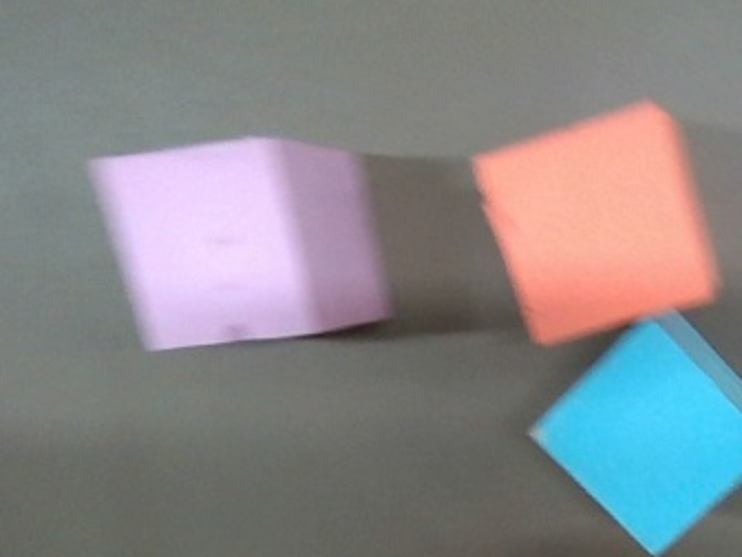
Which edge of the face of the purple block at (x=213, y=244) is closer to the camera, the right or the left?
right
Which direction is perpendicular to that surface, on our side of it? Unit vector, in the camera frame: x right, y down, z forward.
(-0.41, 0.09, -0.91)
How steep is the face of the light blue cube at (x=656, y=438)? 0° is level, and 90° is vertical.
1°
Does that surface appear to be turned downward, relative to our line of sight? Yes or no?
yes
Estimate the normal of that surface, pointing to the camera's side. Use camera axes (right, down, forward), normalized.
(-0.42, 0.10, -0.90)
